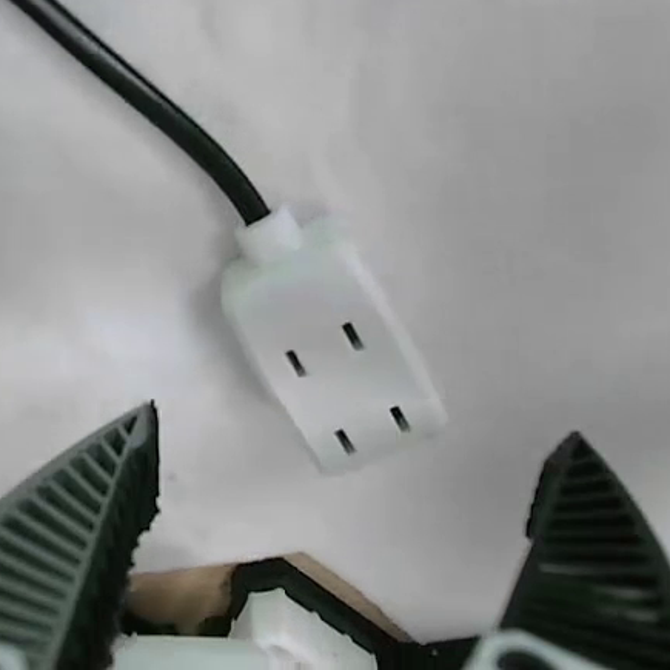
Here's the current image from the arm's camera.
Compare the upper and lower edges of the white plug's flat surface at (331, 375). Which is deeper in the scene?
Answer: lower
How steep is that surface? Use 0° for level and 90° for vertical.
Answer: 5°
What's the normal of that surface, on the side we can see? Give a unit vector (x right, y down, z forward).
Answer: x=0.08, y=0.52, z=-0.85
